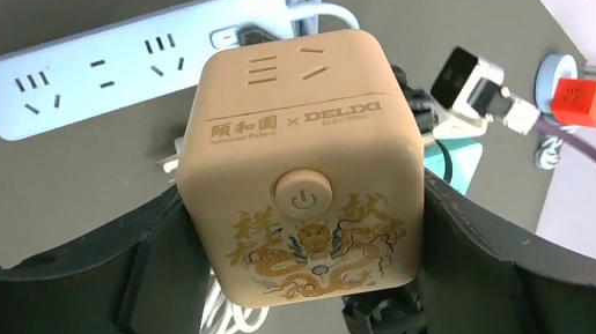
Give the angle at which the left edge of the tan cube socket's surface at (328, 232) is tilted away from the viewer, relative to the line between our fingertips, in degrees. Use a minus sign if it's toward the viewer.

-4

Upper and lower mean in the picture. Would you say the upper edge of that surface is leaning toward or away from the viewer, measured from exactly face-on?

Toward

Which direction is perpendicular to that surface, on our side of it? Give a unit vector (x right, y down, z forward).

(0.04, 0.59, -0.80)

